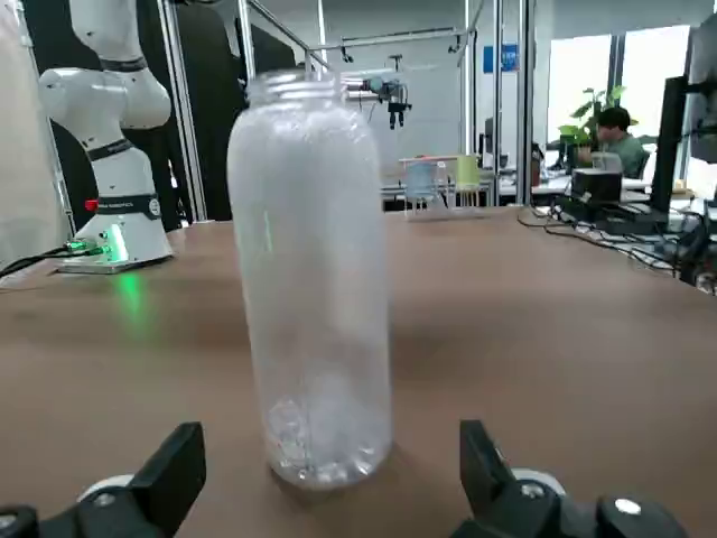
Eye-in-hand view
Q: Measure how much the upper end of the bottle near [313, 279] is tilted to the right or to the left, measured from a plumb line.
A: 1 deg right
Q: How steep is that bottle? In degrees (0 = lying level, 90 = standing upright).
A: 89 deg
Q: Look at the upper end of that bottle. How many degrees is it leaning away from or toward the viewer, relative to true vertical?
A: 0 deg
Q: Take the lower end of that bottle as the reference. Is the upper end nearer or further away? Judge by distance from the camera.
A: nearer
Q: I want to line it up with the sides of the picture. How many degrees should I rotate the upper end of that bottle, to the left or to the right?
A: turn it 4 deg right
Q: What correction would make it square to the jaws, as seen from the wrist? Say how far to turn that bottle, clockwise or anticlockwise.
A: turn it 2 deg clockwise
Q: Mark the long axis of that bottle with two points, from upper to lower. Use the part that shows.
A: [297, 72] and [330, 489]
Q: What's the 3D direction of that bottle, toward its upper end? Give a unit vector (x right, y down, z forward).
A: (-0.05, -0.97, -0.24)
